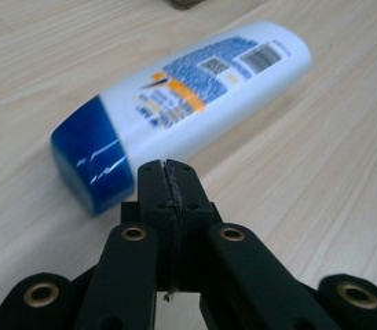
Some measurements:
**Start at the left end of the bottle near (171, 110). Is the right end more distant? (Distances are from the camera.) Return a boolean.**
True

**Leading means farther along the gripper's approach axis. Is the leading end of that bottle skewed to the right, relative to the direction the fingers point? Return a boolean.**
True

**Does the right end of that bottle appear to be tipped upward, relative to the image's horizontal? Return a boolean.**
True

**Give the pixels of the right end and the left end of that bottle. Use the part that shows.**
(300, 33) and (62, 176)

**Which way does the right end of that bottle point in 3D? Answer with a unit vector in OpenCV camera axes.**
[0.72, -0.51, 0.47]

